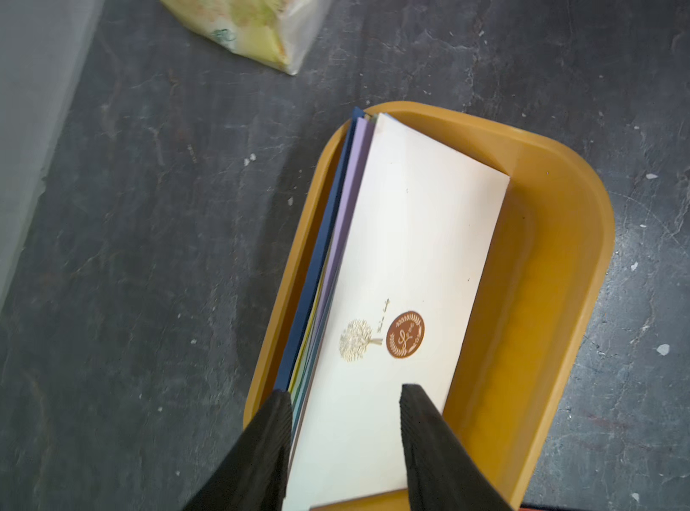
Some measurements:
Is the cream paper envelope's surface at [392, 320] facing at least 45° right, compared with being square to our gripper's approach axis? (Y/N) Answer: N
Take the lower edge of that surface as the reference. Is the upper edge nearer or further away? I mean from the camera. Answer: Nearer.
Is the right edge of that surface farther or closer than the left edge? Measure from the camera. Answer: Farther.
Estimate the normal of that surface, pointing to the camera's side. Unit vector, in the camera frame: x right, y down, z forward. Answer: x=0.39, y=0.19, z=-0.90
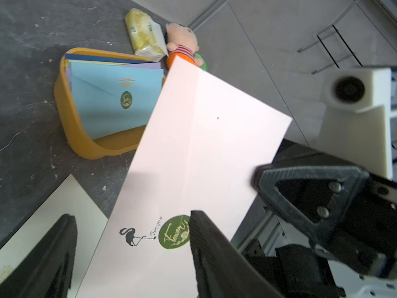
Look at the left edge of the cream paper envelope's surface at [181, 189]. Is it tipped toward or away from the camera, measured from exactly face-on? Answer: Toward.
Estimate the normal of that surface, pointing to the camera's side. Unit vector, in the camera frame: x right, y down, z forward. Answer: x=0.48, y=0.35, z=-0.80
